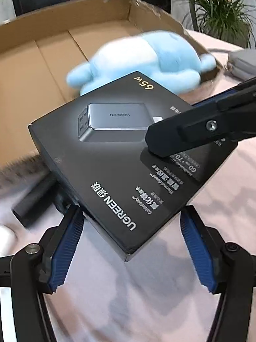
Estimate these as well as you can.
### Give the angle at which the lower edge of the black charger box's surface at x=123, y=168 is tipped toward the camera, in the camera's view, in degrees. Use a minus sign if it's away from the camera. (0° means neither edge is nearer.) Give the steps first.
Normal (right, down, forward): x=0.05, y=-0.48, z=-0.87
Result: 30

